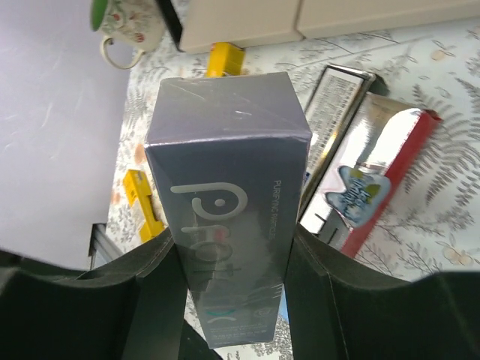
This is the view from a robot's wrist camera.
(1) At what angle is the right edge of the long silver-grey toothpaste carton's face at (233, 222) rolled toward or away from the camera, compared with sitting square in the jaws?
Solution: 3 degrees away
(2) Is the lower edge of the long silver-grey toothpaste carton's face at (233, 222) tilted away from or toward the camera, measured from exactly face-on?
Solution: away
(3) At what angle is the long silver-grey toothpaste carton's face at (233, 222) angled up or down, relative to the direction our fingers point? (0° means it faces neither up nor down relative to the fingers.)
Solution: 5 degrees up
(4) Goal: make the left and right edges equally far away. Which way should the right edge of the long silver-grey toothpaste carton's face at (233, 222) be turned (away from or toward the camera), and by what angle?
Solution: turn it 4 degrees toward the camera
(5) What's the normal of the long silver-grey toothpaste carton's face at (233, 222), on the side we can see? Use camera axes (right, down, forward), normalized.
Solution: x=0.05, y=0.70, z=-0.71
